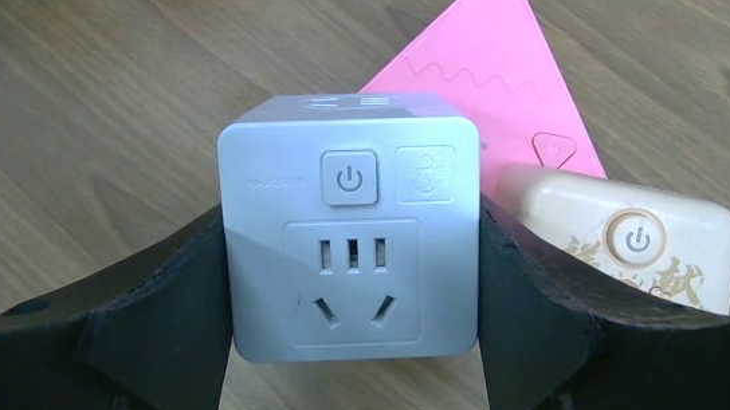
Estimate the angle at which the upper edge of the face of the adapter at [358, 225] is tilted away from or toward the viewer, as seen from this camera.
17° toward
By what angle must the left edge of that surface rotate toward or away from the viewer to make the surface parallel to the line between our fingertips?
Turn it 2° away from the viewer
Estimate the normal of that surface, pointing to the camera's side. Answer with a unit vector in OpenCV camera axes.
(0.01, 0.26, -0.96)
